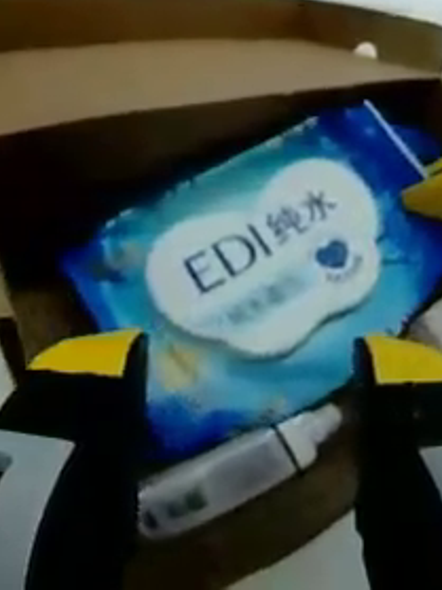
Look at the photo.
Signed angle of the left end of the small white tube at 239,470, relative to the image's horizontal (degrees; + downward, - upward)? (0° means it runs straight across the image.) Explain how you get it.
Ends: left 130,515; right 343,413
Result: 25

